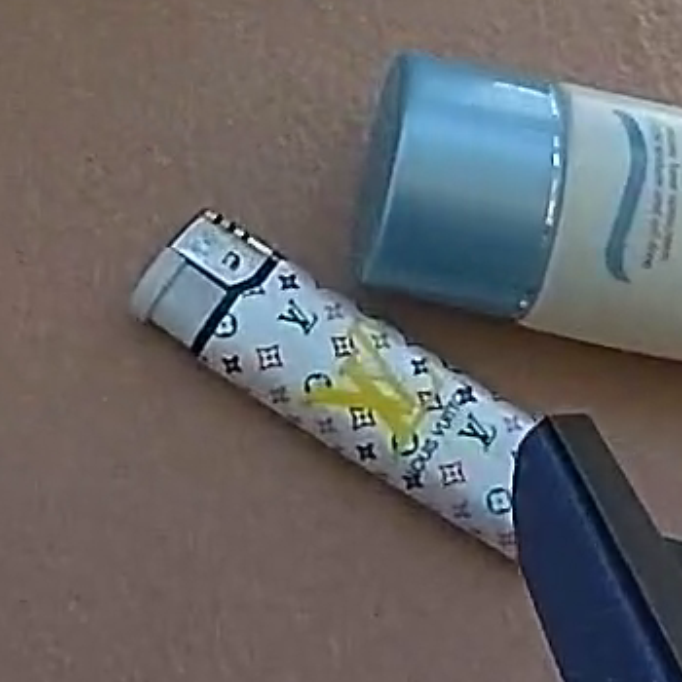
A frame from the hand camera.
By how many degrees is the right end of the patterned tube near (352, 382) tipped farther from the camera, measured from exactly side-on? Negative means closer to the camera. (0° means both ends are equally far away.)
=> -1
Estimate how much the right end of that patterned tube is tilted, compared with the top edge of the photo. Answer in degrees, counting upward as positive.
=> -35
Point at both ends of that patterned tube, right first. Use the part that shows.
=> (542, 515) and (164, 246)
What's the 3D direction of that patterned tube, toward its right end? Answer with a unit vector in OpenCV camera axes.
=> x=0.81, y=0.58, z=-0.04
